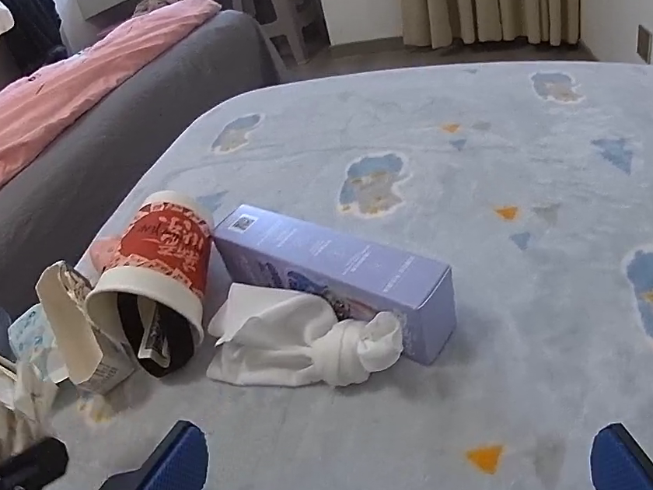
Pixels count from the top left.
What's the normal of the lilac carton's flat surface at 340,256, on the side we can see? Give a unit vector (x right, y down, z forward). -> x=-0.27, y=-0.74, z=-0.62
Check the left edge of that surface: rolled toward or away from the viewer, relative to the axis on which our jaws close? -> Away from the viewer
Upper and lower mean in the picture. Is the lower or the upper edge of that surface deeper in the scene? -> The upper edge
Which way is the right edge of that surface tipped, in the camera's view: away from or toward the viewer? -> Toward the viewer
